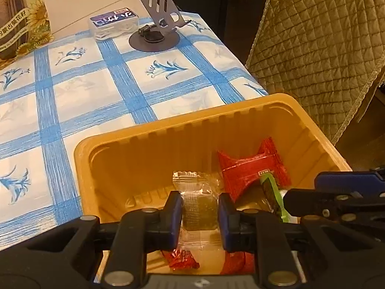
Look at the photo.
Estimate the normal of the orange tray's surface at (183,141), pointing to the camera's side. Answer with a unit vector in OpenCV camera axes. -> x=0.37, y=0.52, z=-0.77
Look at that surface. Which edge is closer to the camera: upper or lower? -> the upper edge
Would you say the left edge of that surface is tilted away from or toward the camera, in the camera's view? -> toward the camera
